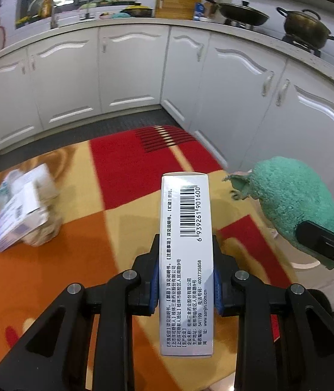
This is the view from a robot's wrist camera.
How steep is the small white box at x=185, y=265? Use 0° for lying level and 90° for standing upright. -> 16°.
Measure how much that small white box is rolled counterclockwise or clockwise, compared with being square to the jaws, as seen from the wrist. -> 0°.
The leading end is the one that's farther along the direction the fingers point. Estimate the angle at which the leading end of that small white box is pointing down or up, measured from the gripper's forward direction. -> Up by 53°.
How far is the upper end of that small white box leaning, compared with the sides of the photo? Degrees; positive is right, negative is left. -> 0
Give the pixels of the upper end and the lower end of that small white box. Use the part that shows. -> x=185, y=172 and x=186, y=356
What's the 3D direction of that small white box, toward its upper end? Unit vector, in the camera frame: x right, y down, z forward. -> [0.03, -0.93, 0.37]
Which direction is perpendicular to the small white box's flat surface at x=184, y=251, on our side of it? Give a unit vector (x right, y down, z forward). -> [-0.10, -0.37, -0.92]
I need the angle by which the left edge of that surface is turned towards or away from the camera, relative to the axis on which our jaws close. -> Away by 1°.
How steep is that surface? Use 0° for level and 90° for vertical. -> 19°.
